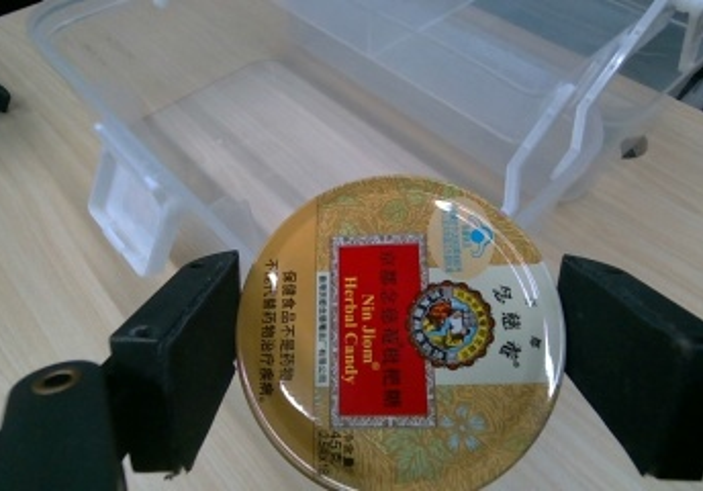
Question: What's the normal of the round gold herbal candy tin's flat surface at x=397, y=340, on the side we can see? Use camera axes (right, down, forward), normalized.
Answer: (-0.07, -0.29, -0.95)

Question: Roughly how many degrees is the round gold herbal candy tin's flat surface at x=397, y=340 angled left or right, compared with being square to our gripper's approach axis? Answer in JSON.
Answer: {"direction": "left", "degrees": 5}

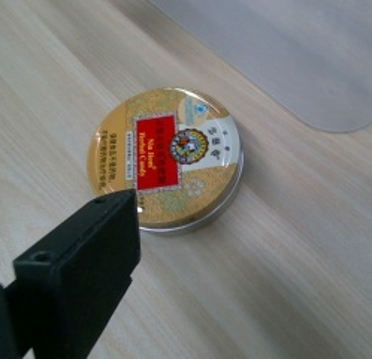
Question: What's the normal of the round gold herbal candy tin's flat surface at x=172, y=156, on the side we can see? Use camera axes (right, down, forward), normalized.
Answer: (-0.21, -0.39, -0.90)

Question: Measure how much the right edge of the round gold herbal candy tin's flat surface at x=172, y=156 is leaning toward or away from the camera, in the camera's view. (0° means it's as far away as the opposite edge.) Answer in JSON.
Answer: {"direction": "toward", "degrees": 16}

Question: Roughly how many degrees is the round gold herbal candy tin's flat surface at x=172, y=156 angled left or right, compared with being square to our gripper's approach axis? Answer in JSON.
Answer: {"direction": "left", "degrees": 3}

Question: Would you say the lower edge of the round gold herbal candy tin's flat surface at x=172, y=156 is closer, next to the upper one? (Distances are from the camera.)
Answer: Yep.

